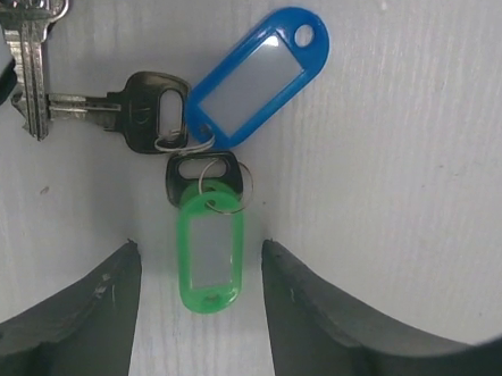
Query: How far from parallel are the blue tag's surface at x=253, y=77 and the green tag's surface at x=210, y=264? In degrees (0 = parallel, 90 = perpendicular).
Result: 2°
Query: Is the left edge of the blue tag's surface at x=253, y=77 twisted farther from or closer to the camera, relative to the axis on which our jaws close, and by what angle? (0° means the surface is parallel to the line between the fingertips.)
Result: 4° closer to the camera
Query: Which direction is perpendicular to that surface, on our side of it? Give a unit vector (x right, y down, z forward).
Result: [0.16, 0.36, -0.92]
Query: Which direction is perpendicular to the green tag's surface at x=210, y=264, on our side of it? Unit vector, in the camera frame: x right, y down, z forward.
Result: [0.13, 0.37, -0.92]
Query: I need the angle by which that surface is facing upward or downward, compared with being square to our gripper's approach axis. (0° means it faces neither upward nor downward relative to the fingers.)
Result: 27° upward
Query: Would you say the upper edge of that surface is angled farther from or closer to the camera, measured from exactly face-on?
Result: closer to the camera
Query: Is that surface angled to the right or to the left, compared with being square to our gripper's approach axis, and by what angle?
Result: 2° to the right
